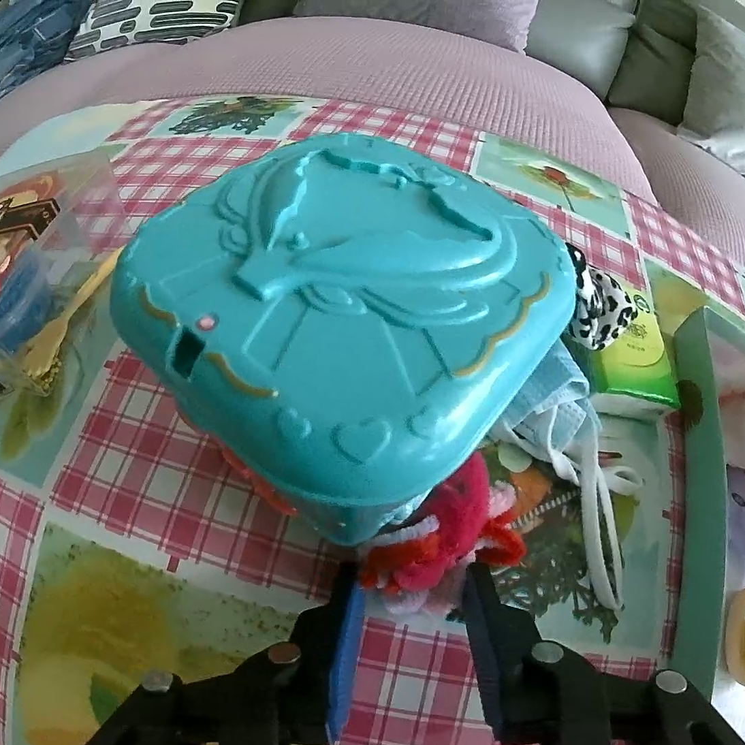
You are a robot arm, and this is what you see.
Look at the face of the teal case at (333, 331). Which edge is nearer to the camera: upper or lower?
lower
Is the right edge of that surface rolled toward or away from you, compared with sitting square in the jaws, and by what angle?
8° away
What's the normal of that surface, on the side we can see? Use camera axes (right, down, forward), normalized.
x=0.07, y=-0.49, z=-0.87
